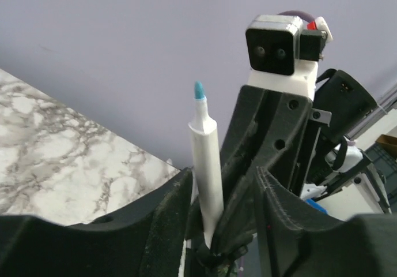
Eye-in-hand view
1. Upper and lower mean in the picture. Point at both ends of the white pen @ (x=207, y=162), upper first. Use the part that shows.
(x=199, y=81) and (x=215, y=247)
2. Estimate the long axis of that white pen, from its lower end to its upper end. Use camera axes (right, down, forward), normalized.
[-0.09, -0.83, -0.55]
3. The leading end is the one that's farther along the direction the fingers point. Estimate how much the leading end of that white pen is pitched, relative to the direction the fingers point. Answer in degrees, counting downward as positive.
-74
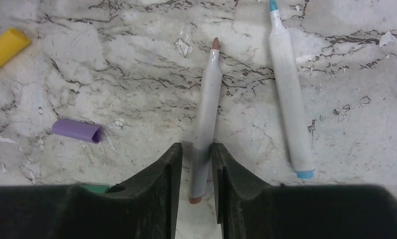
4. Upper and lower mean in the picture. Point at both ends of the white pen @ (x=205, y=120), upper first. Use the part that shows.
(x=216, y=37) and (x=194, y=204)
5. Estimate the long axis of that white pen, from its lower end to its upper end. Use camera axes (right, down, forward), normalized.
[0.12, -0.96, -0.23]
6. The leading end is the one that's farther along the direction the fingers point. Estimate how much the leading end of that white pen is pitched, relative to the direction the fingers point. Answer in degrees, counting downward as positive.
-54
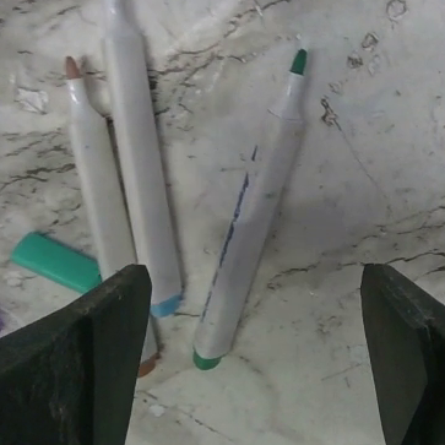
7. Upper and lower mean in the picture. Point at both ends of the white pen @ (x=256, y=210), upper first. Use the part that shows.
(x=309, y=52) and (x=203, y=369)
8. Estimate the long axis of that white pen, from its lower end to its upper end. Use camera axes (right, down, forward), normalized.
[0.29, -0.91, -0.29]
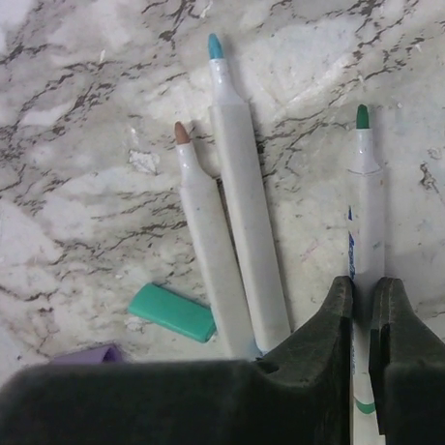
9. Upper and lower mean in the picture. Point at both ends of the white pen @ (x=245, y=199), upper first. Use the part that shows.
(x=214, y=34) and (x=275, y=350)
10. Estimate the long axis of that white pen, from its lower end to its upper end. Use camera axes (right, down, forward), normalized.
[-0.19, -0.96, -0.22]
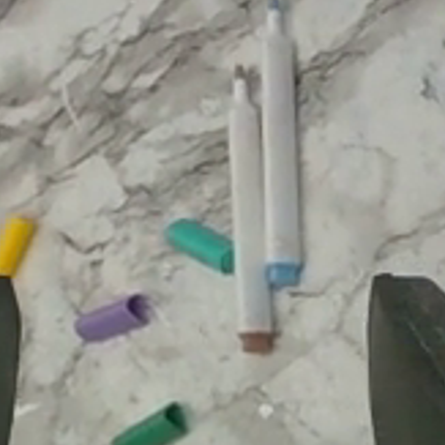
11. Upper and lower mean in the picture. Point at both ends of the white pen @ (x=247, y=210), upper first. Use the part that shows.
(x=240, y=69) and (x=255, y=354)
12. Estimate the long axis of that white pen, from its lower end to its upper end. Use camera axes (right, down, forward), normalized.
[-0.04, -0.97, 0.22]
